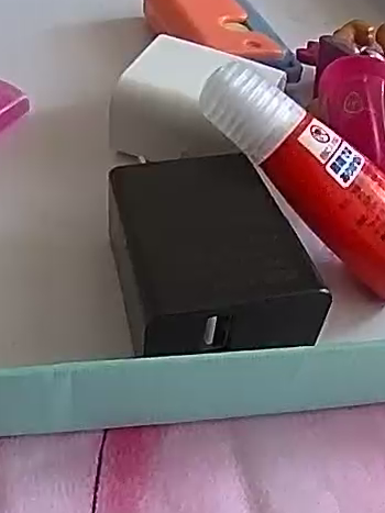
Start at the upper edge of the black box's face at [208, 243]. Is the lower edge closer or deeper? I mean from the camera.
closer
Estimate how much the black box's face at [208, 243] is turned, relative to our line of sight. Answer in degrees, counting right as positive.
7
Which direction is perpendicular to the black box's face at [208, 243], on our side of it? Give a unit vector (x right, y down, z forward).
(0.08, -0.68, -0.73)
